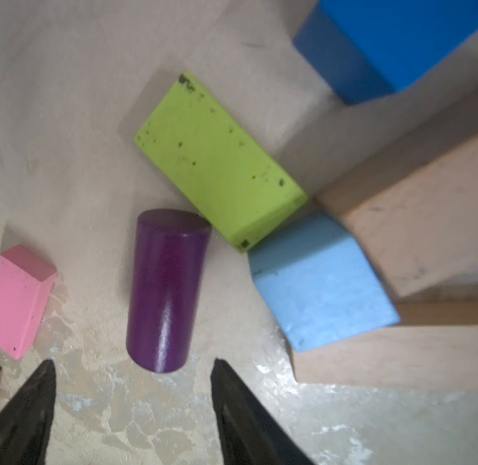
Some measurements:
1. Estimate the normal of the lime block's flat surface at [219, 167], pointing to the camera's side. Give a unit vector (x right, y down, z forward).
[0.02, 0.28, -0.96]
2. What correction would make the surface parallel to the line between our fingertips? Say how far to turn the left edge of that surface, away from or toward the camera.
turn it toward the camera by 19°
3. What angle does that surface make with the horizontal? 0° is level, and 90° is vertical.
1°
